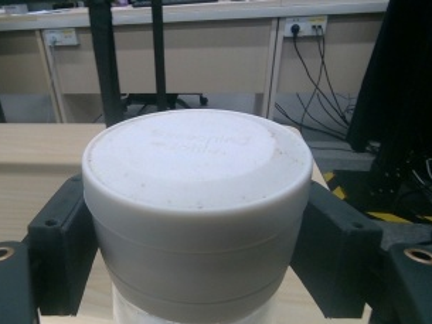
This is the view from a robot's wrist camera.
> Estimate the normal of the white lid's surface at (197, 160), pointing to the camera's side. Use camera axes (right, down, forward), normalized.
(0.04, -0.86, -0.50)
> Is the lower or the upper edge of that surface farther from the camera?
upper
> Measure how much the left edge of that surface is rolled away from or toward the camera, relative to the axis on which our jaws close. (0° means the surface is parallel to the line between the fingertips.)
4° away
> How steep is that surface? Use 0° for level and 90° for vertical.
1°
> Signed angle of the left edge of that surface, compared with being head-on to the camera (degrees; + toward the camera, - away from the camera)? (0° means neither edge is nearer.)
1
